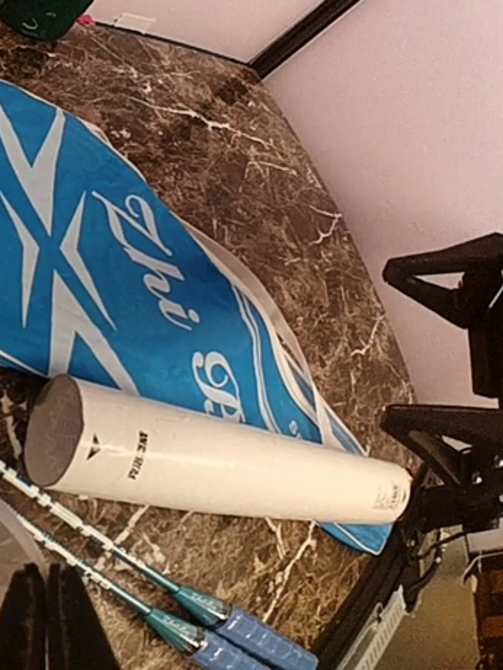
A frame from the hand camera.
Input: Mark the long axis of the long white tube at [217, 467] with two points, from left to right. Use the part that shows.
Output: [28, 427] and [408, 497]
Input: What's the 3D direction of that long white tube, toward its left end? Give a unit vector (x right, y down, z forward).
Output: (-0.65, -0.28, -0.70)
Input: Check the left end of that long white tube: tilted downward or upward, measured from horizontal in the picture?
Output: Upward.
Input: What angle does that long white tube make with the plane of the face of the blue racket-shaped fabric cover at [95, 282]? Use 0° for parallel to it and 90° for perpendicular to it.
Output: 2 degrees.
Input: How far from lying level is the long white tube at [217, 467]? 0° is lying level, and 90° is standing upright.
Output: 1 degree.
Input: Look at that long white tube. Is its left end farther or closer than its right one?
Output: Closer.
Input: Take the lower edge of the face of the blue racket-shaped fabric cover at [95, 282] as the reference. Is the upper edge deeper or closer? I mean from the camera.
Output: Deeper.
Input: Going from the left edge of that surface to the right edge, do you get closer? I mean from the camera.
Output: No.
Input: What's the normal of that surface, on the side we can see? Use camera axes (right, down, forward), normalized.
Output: (0.73, -0.36, -0.59)
